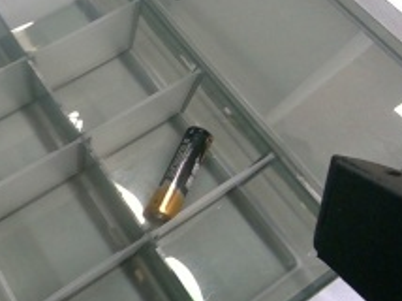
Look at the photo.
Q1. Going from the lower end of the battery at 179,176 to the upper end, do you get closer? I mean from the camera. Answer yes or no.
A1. no

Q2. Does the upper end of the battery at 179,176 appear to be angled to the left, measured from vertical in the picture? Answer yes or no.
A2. no

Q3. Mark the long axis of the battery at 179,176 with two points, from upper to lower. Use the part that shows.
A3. 202,128 and 155,223

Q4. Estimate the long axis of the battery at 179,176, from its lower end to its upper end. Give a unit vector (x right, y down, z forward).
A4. x=0.37, y=-0.82, z=0.43

